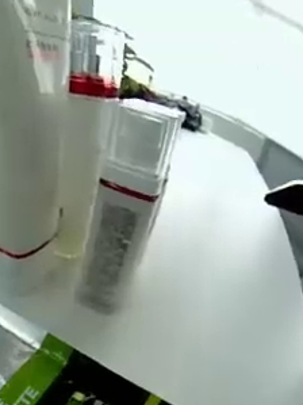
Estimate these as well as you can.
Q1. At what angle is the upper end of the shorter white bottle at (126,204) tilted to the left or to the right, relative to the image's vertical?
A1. 15 degrees right

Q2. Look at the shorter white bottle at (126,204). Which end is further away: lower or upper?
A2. lower

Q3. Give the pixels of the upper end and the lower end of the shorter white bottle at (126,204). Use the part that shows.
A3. (149,101) and (93,308)

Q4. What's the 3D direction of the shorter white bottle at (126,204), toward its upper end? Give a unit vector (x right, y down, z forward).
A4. (0.32, -0.89, -0.32)

